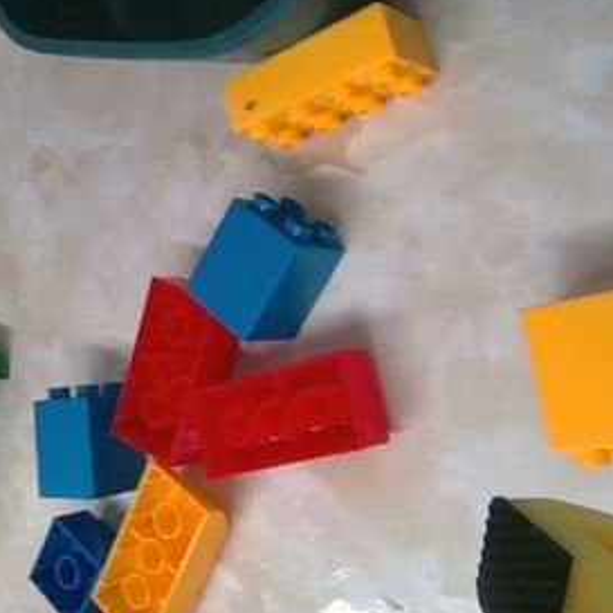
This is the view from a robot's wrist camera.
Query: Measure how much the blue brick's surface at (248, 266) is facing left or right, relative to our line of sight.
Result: 35 deg left
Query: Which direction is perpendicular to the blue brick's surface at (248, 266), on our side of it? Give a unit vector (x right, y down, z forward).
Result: x=-0.52, y=0.00, z=-0.86
